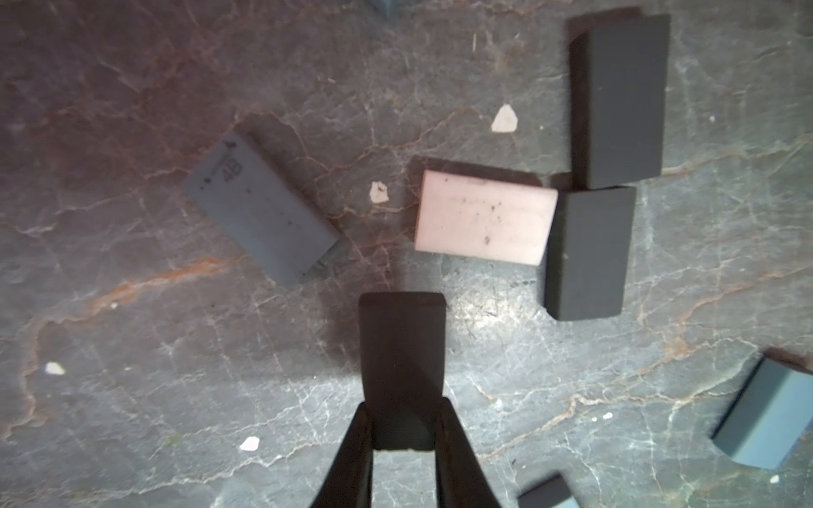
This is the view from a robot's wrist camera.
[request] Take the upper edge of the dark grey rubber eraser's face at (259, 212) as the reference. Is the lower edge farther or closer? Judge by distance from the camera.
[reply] farther
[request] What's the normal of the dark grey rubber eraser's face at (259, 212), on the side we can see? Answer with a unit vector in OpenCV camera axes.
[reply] x=0.05, y=0.26, z=-0.96
